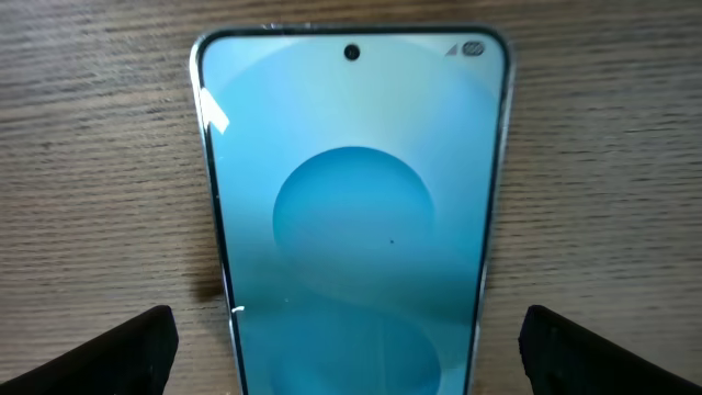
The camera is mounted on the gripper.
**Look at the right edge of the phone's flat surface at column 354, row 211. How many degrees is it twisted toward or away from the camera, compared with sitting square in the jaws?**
Away by 1°.

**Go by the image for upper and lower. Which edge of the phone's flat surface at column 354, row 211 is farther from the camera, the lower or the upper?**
Lower.

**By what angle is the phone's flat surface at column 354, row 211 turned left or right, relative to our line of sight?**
Right by 1°.

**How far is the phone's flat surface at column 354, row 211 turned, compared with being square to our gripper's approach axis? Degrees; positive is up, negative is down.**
7

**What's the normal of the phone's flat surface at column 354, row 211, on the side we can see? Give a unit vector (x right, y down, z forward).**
(0.01, 0.32, -0.95)

